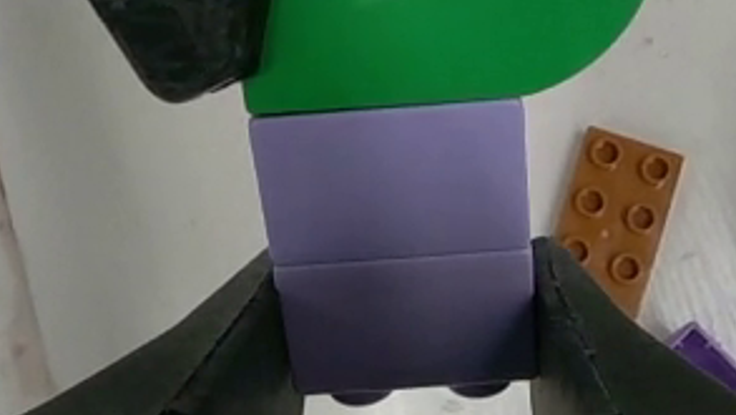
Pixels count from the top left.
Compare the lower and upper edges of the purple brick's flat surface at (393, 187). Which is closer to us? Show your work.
Normal (right, down, forward): [-0.09, 0.42, -0.90]
Result: the upper edge
